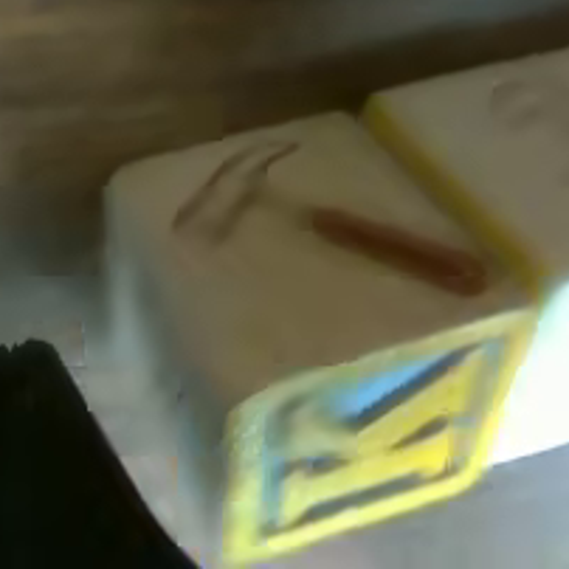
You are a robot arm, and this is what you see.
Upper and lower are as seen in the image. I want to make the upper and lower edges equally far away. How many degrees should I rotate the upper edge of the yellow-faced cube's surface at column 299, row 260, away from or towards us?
turn it towards us by 37°

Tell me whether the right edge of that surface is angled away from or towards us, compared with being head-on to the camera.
away

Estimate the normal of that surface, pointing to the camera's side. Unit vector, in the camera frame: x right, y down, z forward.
[0.14, -0.57, -0.81]

